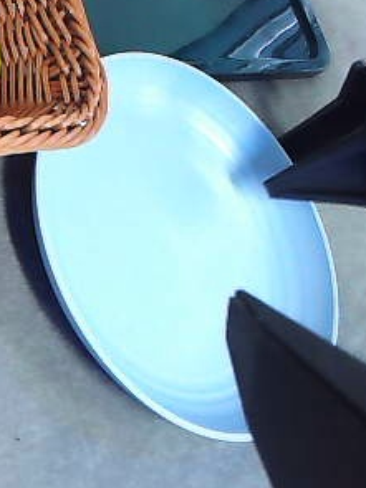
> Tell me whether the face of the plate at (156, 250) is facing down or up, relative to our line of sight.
up
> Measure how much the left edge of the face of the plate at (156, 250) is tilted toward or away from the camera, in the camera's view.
toward by 43°
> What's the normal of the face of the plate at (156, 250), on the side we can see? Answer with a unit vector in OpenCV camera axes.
(0.68, -0.30, -0.67)
